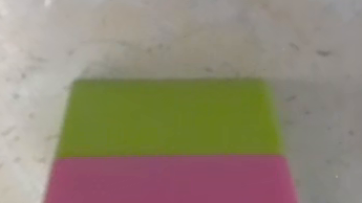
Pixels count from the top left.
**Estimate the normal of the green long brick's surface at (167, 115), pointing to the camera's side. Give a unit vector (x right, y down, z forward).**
[0.02, -0.83, -0.56]

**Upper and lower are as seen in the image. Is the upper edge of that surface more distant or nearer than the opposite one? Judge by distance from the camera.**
more distant

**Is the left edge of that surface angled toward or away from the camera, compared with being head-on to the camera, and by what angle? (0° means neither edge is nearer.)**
1° toward

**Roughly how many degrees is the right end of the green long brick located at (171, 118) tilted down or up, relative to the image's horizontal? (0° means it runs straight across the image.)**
1° down

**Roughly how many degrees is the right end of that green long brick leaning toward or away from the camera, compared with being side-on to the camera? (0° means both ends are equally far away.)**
1° toward

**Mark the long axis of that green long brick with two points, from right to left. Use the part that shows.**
(282, 120) and (58, 115)

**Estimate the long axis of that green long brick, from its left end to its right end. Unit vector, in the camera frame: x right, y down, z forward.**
[1.00, 0.02, 0.00]

